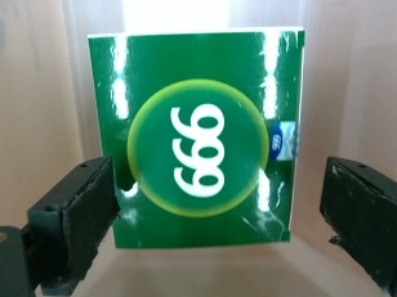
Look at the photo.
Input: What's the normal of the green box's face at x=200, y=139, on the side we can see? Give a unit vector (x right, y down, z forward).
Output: [0.04, 0.27, -0.96]
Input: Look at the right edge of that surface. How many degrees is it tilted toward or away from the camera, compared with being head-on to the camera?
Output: 3° away from the camera.
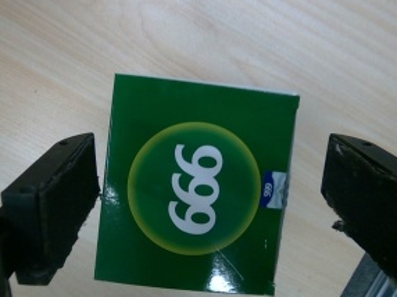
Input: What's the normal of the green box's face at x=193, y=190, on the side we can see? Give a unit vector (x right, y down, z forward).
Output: [0.10, 0.09, -0.99]
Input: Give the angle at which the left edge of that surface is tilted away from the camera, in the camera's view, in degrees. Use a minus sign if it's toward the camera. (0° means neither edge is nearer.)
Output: -5
